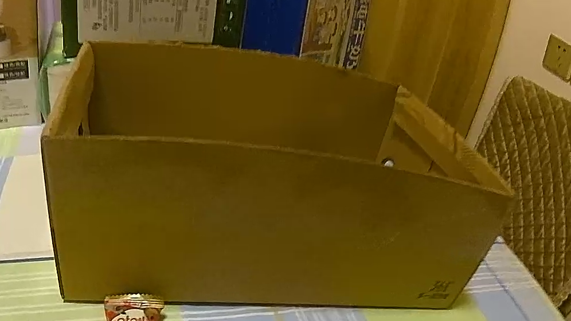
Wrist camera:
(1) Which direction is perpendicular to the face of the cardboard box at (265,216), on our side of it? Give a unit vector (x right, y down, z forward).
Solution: (0.25, 0.51, -0.82)
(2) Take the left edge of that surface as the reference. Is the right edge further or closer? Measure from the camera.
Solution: further
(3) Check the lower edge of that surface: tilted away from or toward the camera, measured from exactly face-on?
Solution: away from the camera
